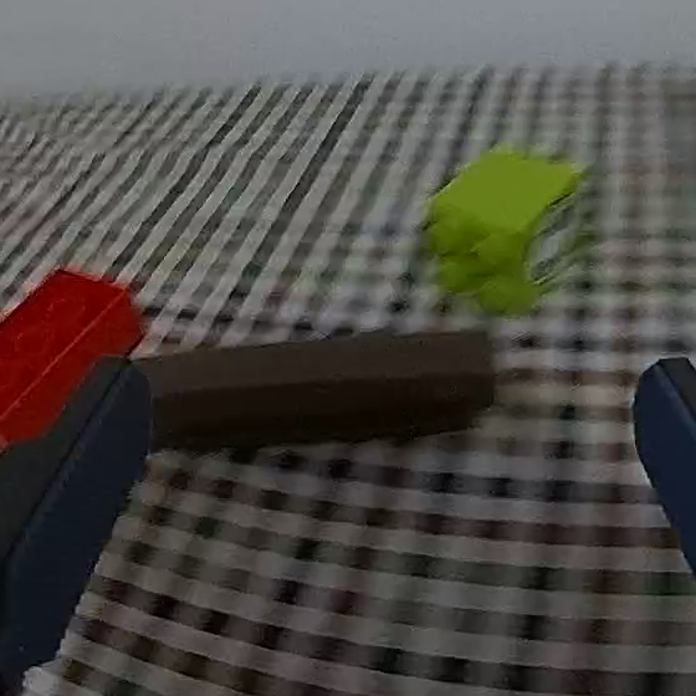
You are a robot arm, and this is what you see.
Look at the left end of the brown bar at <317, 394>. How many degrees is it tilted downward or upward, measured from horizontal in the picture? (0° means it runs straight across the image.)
5 deg down
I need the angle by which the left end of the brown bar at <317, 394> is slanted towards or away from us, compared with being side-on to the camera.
8 deg away
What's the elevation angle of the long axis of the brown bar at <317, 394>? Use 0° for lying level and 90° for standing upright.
3 deg
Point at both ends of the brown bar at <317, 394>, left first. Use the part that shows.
<139, 406> and <495, 373>
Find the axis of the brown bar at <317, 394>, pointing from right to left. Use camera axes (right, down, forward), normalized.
[-0.99, 0.11, 0.08]
